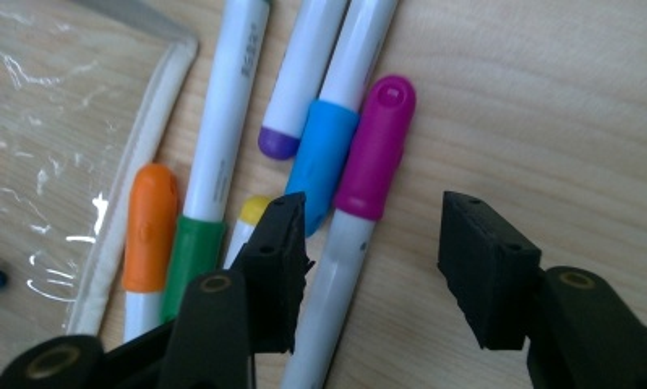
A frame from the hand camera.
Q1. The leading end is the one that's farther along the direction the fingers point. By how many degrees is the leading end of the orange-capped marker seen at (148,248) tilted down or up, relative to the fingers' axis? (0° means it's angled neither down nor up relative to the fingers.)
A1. Up by 74 deg

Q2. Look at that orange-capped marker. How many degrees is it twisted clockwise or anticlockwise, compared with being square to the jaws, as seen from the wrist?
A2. Clockwise by 6 deg

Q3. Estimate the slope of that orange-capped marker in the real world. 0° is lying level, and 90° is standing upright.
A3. 2 deg

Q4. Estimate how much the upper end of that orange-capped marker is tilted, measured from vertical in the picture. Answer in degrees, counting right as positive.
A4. 5

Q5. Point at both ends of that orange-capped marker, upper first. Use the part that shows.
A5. (157,163) and (140,339)

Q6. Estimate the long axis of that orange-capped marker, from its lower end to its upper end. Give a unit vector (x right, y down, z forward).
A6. [0.11, -0.99, -0.03]

